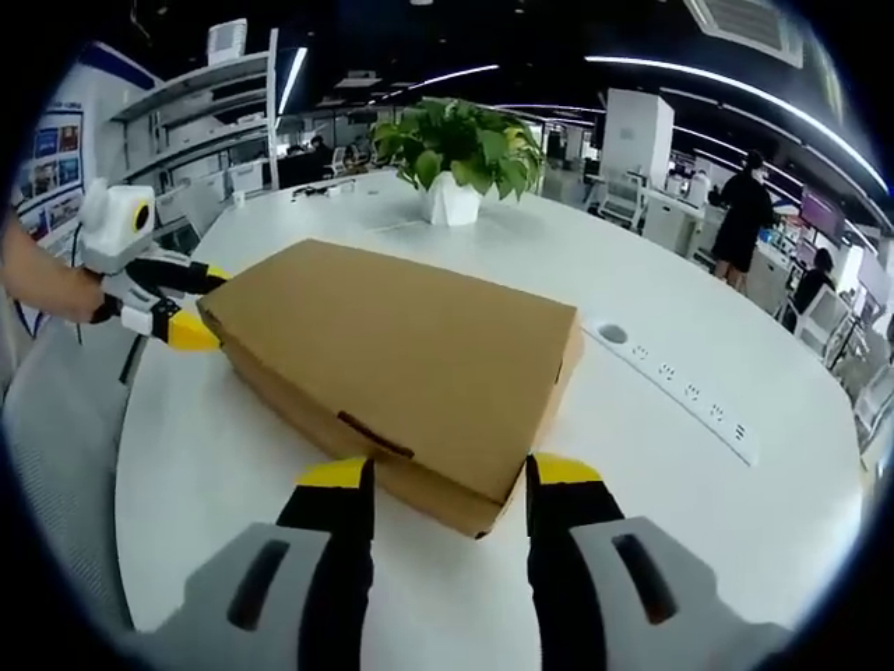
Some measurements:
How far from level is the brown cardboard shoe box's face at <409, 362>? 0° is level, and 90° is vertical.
2 degrees
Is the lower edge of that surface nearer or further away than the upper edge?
Nearer
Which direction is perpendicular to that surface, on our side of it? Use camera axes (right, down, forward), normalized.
(0.00, -0.77, -0.64)
